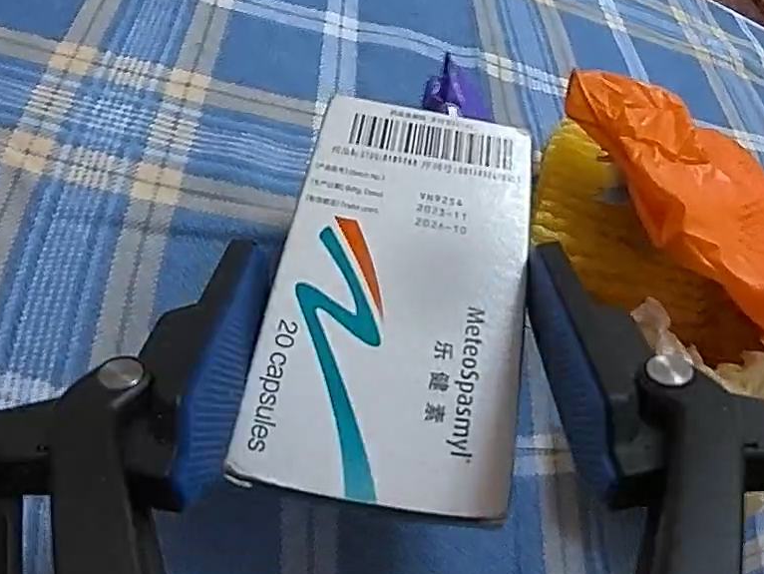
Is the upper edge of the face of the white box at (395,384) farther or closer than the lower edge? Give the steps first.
Normal (right, down, forward): (0.02, -0.42, -0.91)
Result: Farther
